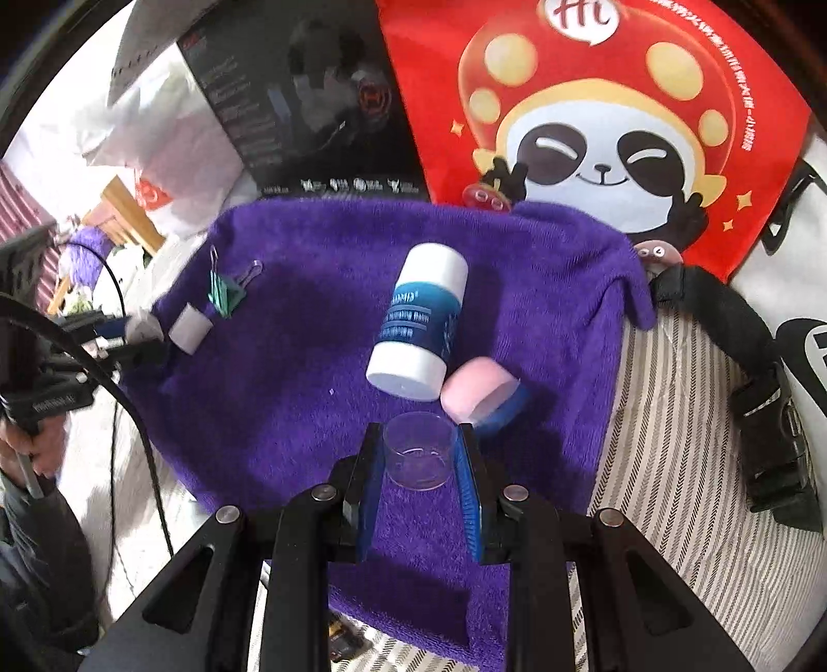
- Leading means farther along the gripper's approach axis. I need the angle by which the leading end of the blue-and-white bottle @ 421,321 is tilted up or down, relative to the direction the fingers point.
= up by 52 deg
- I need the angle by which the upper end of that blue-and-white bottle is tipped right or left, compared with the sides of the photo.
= right by 17 deg
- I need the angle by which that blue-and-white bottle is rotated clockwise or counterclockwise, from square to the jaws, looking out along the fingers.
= clockwise by 19 deg
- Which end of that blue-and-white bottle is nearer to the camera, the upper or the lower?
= lower
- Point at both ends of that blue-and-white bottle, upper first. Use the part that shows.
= 444,245 and 397,397
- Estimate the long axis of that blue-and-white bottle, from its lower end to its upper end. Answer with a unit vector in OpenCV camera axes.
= x=0.27, y=-0.87, z=0.41
